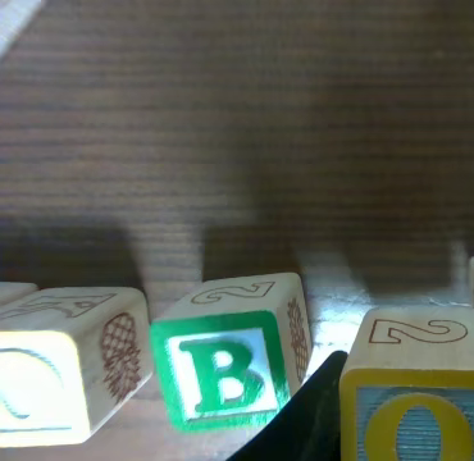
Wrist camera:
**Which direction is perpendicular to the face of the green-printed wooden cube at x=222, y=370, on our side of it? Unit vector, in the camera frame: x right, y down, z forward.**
(-0.30, 0.16, -0.94)

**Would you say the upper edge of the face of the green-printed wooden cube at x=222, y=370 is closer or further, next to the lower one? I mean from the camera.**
Closer.

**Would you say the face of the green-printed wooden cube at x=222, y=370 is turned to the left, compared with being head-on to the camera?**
Yes.

